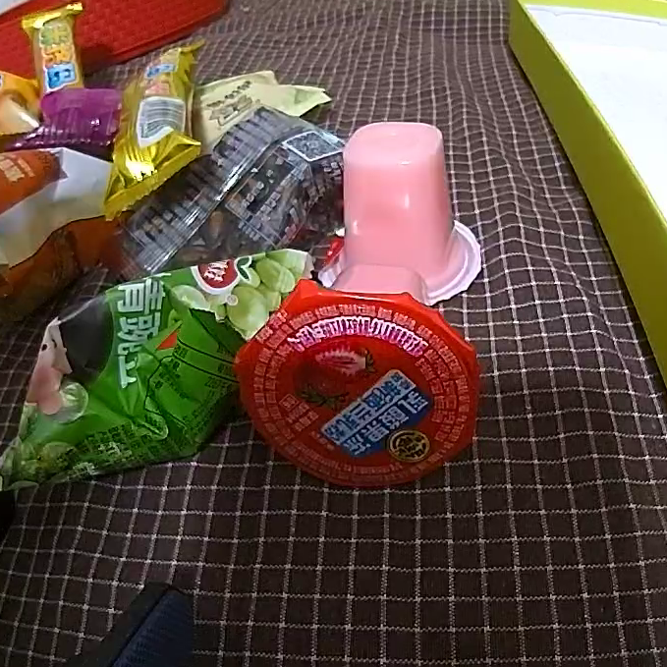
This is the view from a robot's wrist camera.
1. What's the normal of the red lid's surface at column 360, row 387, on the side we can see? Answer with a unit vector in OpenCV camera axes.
x=-0.18, y=0.46, z=-0.87
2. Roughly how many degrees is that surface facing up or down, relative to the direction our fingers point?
Down by 20 degrees
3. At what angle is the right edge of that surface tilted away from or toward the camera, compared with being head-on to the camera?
Toward the camera by 9 degrees
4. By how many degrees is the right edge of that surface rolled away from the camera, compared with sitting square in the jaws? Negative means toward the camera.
-2
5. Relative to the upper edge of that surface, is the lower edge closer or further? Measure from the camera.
Further
